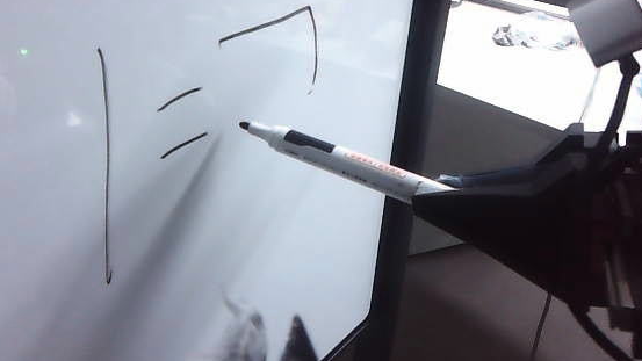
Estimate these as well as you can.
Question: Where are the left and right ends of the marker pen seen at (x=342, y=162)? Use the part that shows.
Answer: (x=239, y=124) and (x=448, y=202)

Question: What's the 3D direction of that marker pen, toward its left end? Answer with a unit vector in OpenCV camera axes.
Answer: x=-0.88, y=-0.34, z=0.33

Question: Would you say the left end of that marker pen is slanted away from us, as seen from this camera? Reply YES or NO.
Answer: YES

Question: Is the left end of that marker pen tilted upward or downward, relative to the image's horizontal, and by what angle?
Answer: upward by 20°

